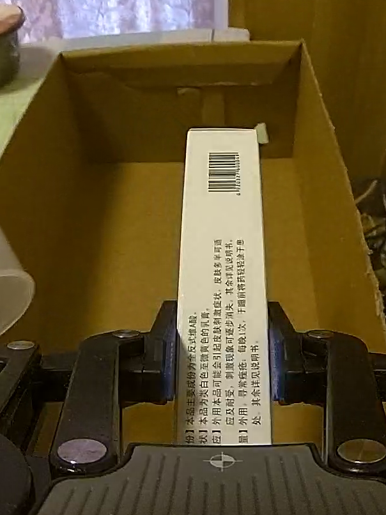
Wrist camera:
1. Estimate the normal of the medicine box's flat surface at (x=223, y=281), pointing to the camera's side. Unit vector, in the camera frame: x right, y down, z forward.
x=-0.07, y=-0.46, z=-0.89
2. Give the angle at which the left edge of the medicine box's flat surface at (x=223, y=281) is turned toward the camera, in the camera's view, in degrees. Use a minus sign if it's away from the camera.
-1
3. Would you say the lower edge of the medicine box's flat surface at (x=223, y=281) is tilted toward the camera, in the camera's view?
Yes
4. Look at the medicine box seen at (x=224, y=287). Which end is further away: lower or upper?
Upper
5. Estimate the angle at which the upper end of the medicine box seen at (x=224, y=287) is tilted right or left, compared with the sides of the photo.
0 degrees
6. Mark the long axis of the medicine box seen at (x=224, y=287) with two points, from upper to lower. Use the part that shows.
(x=223, y=128) and (x=224, y=445)
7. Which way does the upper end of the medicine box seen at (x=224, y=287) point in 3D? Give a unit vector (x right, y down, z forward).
x=0.03, y=-0.89, z=0.46
